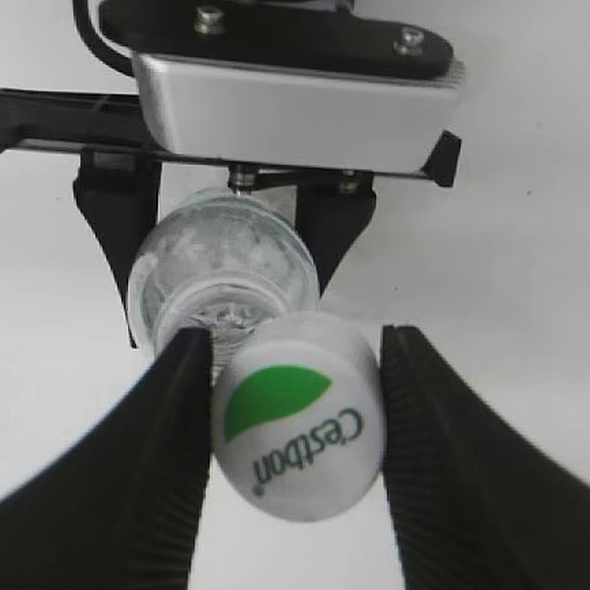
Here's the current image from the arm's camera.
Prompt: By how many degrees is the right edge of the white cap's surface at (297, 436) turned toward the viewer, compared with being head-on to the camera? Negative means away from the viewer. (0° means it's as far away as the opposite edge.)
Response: 8

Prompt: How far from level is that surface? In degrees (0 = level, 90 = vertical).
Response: 11 degrees.

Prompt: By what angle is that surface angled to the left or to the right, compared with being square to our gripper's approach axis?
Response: Left by 10 degrees.

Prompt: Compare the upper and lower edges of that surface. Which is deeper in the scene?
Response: Lower.

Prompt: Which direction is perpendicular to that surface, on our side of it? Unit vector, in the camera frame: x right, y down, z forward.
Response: x=-0.14, y=0.12, z=-0.98

